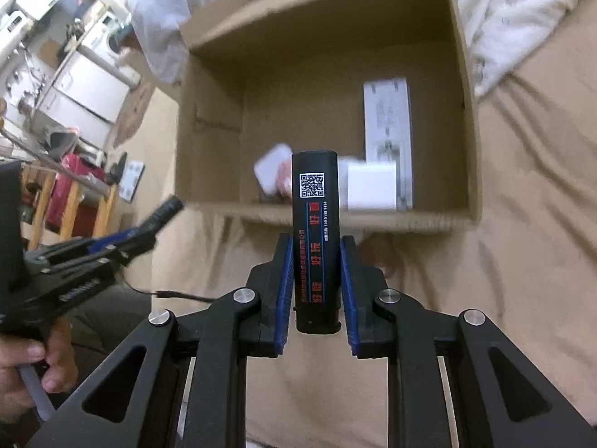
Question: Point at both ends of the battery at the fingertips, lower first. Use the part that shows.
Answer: (x=320, y=334) and (x=312, y=151)

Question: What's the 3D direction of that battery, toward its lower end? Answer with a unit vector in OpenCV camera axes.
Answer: x=0.04, y=1.00, z=0.08

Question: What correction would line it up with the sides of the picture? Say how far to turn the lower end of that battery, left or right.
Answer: Turn it left by 3°.

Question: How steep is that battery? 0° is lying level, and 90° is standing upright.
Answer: 21°.

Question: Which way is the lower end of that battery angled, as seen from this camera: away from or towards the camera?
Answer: Away.

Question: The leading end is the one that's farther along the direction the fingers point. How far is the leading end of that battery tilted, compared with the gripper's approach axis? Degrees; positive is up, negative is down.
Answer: 69

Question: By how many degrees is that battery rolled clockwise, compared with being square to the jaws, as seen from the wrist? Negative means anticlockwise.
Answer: -3

